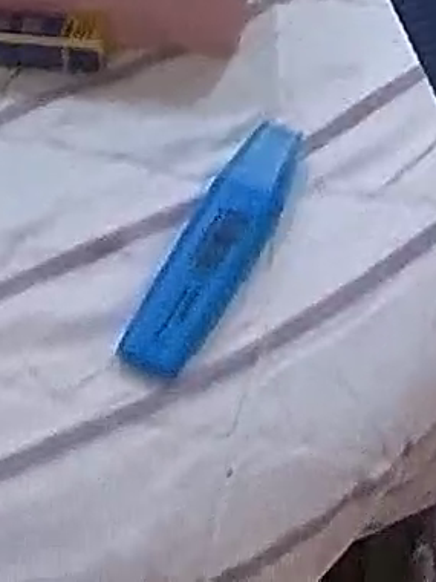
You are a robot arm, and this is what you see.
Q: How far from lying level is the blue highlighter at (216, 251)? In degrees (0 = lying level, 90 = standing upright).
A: 3 degrees
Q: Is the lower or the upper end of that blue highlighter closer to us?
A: The lower end
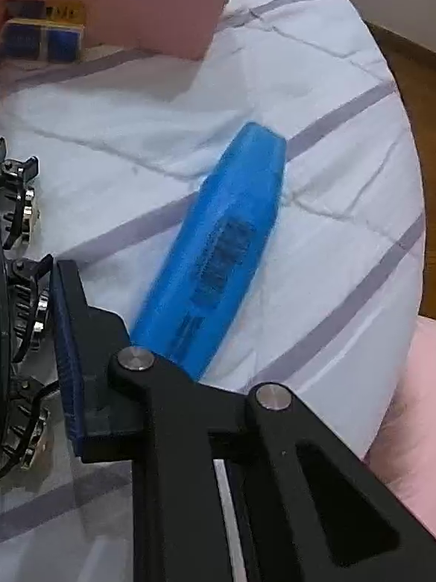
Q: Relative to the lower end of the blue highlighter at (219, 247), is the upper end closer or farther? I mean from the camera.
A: Farther
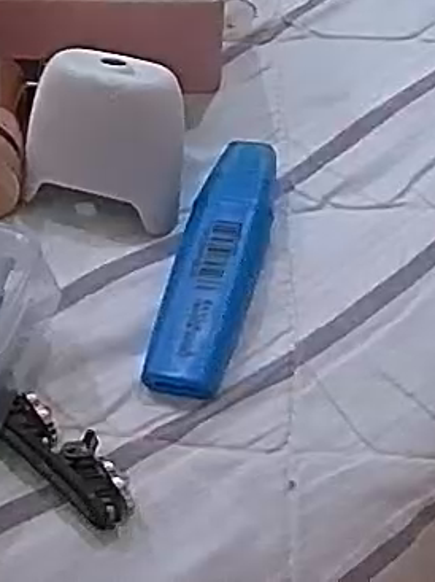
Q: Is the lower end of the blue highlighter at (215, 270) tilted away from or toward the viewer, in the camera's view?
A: Toward the viewer
